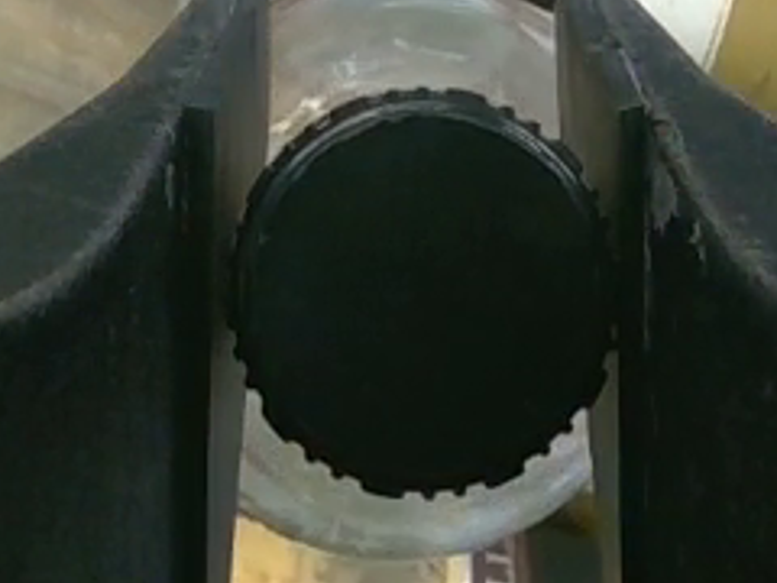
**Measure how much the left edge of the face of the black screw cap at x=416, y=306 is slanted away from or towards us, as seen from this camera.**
2 degrees towards us.

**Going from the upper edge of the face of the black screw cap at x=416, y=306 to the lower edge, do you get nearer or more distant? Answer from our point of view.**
More distant.

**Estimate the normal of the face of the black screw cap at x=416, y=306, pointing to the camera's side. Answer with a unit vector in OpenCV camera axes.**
(0.01, 0.26, -0.96)

